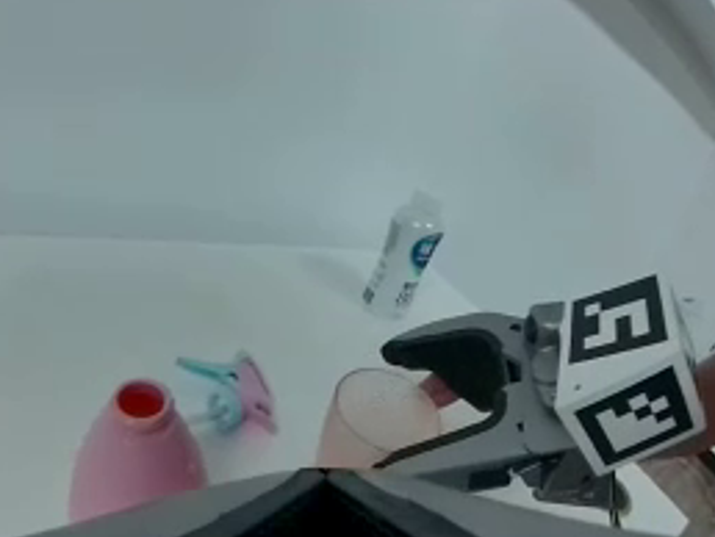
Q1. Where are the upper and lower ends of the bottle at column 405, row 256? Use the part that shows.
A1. column 430, row 195 and column 379, row 316

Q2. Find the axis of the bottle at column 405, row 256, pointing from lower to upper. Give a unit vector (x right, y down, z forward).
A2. x=0.32, y=-0.87, z=-0.38

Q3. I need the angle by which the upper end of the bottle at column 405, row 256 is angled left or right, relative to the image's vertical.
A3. right by 23 deg

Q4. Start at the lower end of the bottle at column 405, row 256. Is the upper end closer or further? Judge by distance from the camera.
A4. closer

